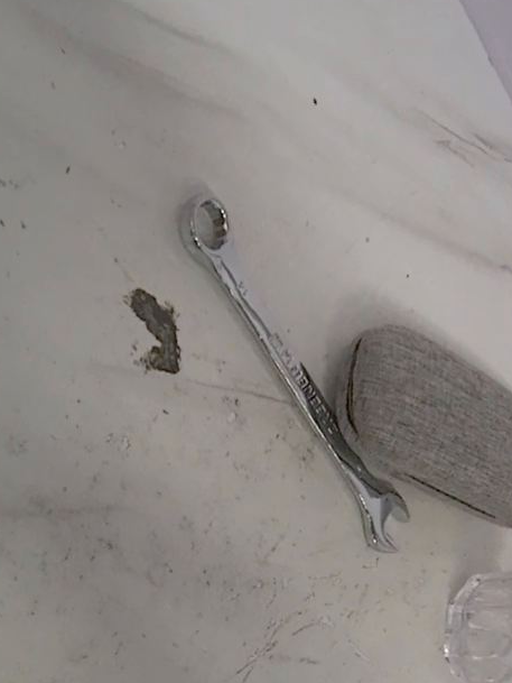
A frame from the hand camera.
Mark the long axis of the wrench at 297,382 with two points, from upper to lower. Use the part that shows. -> 183,206 and 403,545
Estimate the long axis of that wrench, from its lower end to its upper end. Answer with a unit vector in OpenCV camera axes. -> (-0.57, -0.77, -0.27)
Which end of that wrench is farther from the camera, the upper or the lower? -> the lower end
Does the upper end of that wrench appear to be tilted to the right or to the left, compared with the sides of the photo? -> to the left
